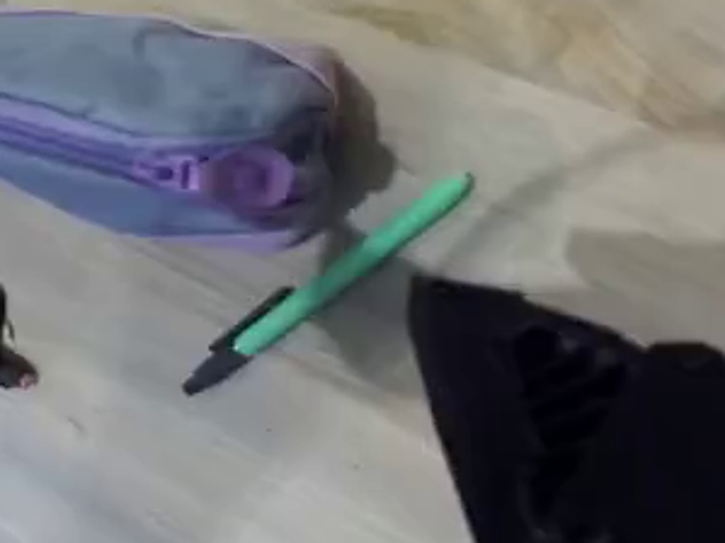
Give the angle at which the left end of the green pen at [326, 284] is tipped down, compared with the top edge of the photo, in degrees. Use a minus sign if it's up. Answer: 36
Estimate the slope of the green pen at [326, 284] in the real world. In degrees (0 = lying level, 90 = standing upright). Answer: 1°.
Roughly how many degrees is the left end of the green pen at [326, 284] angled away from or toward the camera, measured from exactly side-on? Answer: Away by 20°.
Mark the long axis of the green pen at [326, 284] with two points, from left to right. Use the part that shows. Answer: [182, 387] and [473, 178]
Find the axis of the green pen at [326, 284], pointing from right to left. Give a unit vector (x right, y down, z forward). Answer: (-0.77, 0.56, 0.29)
